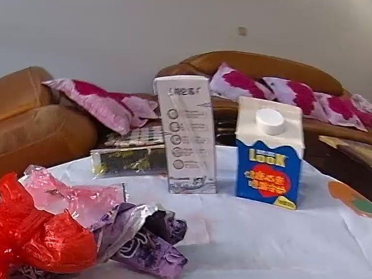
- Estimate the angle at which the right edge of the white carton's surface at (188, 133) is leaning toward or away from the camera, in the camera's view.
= 5 deg away.
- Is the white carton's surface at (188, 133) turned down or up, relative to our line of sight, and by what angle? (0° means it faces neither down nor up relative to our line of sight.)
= 12 deg down.
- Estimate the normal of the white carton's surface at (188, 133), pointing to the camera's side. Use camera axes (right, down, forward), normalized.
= [0.07, 0.24, -0.97]
